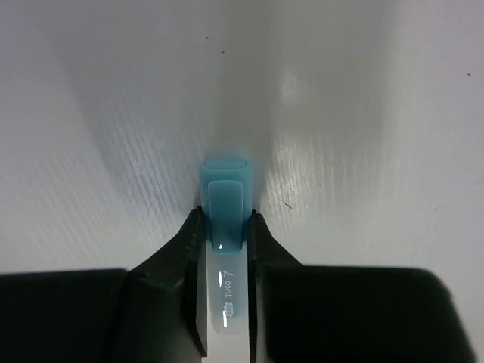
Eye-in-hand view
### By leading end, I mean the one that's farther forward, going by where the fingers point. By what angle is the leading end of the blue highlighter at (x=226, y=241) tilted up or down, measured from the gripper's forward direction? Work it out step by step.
Ends: upper (x=225, y=157); lower (x=227, y=333)
Axis, lower to upper (right, down, forward): x=0.02, y=-0.85, z=-0.52
Fingers: x=0.00, y=-0.76, z=0.65
Result: 72° up

